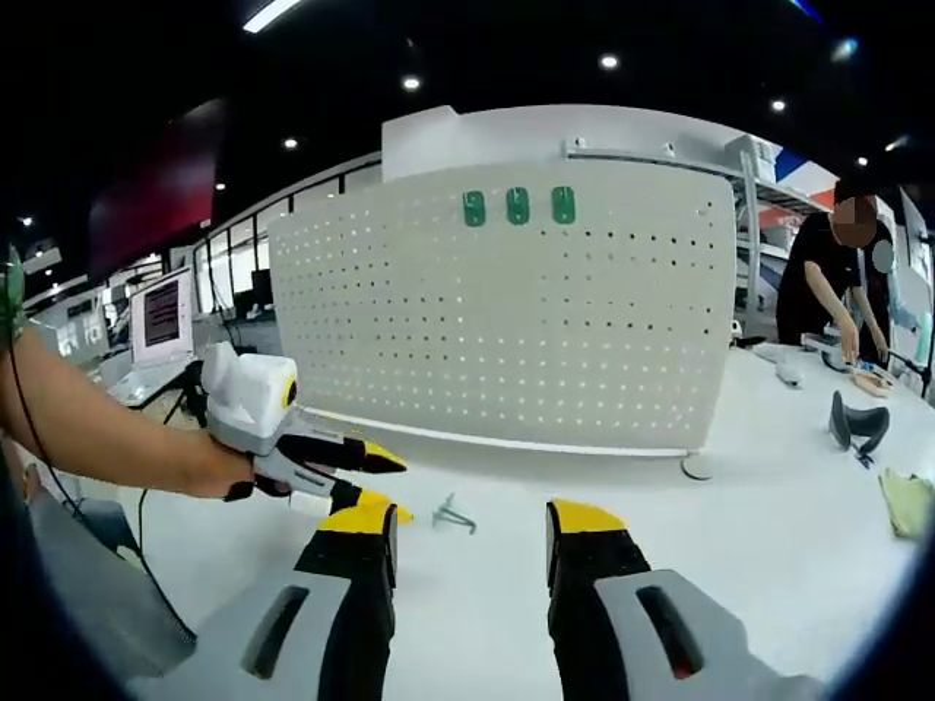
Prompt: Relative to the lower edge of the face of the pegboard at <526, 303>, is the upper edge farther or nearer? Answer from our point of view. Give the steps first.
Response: Normal (right, down, forward): (-0.31, 0.29, -0.90)
Result: Nearer.

